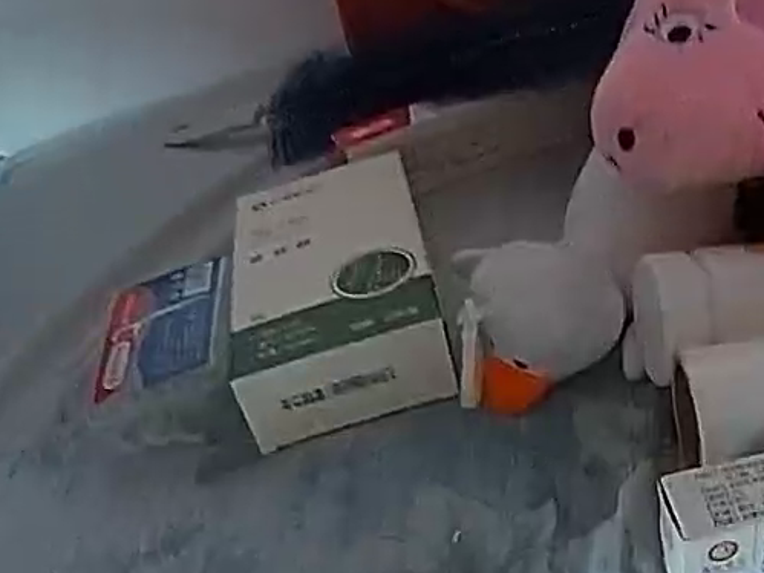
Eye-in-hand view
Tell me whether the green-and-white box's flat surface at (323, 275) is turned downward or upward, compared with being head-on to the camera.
up
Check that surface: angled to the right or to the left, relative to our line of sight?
left
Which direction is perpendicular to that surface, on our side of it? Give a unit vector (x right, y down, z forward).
(-0.25, -0.80, -0.54)
